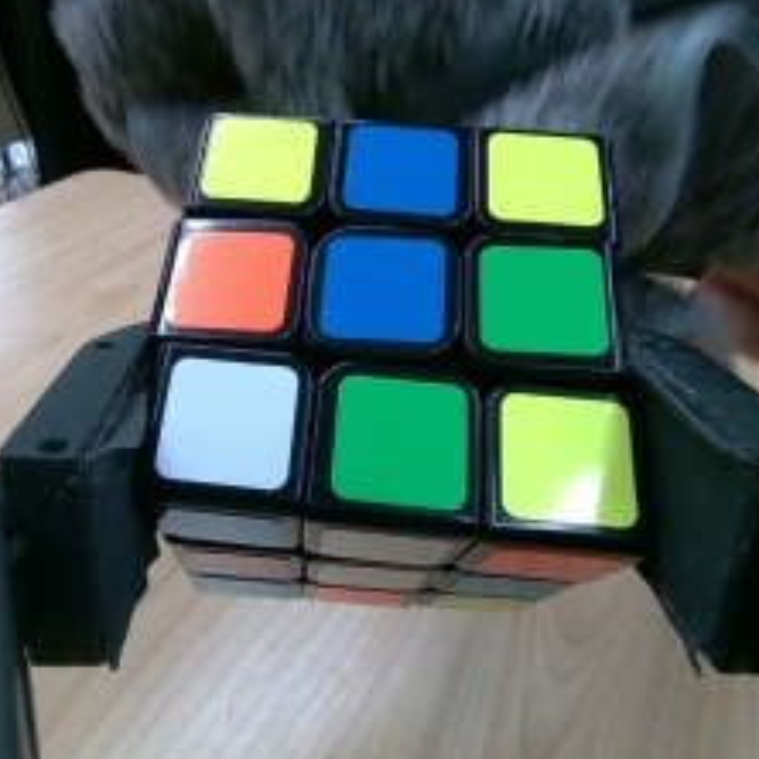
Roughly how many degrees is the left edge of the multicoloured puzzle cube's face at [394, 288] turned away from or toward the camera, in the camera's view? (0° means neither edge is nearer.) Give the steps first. Normal (right, down, forward): x=0.03, y=-0.46, z=-0.89
Result: 3° toward
